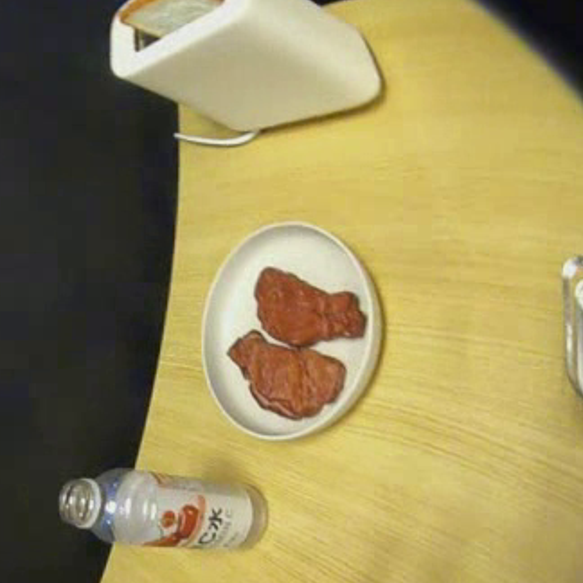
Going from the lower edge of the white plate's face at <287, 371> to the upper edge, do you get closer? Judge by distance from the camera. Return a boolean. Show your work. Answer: Normal (right, down, forward): x=-0.64, y=-0.24, z=-0.73
Result: false
